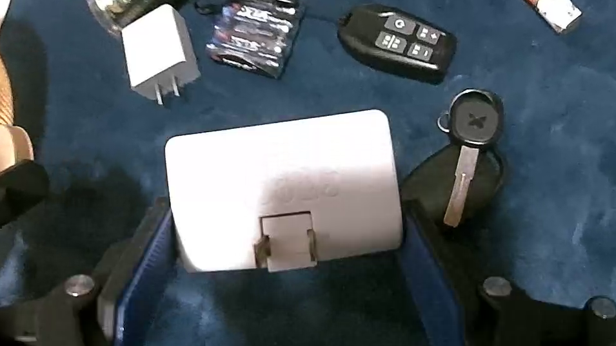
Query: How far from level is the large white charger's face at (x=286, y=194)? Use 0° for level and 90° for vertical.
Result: 14 degrees
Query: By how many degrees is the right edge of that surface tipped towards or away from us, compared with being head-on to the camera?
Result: towards by 4 degrees
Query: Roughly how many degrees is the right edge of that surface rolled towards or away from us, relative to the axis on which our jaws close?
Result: towards by 4 degrees
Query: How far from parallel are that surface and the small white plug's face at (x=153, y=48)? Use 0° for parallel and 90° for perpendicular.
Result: 11 degrees
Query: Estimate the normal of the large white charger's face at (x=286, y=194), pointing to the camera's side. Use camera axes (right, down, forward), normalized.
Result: (-0.01, -0.04, -1.00)
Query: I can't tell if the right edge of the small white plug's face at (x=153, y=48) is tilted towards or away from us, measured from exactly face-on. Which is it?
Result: towards
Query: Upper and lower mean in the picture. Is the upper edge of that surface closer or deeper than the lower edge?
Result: deeper
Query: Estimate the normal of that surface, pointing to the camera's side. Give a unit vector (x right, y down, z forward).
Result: (-0.18, -0.13, -0.98)
